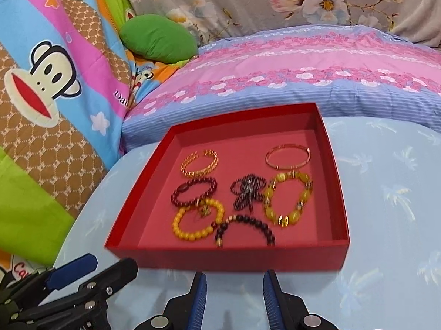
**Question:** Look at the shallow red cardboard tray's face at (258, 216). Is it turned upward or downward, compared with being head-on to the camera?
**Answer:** Up

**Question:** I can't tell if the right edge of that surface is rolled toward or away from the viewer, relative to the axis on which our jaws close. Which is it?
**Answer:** Toward

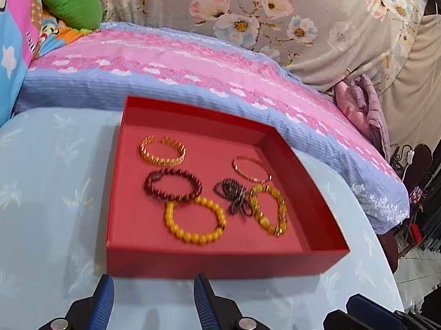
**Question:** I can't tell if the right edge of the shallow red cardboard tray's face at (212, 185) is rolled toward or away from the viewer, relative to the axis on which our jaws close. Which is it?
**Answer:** Away

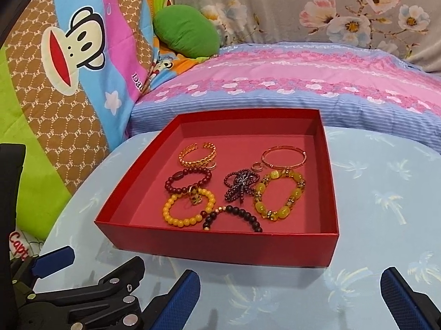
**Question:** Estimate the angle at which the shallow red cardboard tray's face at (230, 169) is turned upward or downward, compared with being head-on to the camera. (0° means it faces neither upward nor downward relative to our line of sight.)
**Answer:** 54 degrees up

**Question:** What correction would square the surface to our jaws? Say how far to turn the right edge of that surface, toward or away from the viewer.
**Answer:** 0 degrees

